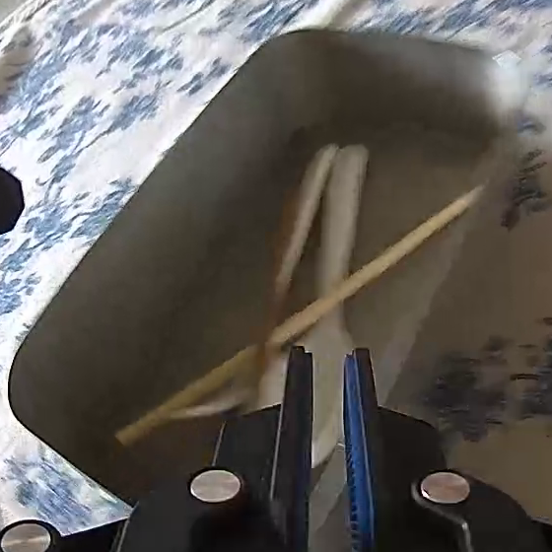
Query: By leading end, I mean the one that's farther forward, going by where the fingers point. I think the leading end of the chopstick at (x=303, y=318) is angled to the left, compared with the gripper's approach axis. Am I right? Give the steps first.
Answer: Ends: right (x=484, y=189); left (x=118, y=442)
Axis, left to right (right, down, forward): (0.83, -0.56, 0.06)
Fingers: (0.07, -0.35, 0.94)
Result: No
